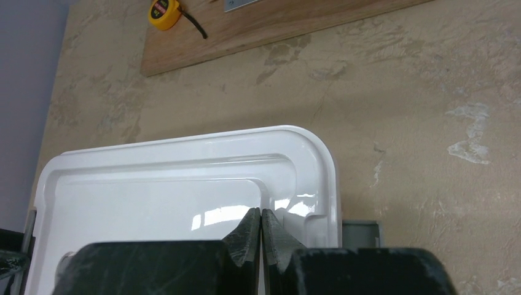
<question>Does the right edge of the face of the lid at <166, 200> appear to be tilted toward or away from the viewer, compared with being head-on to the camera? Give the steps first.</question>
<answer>Normal (right, down, forward): [-0.41, -0.20, -0.89]
Result: toward the viewer</answer>
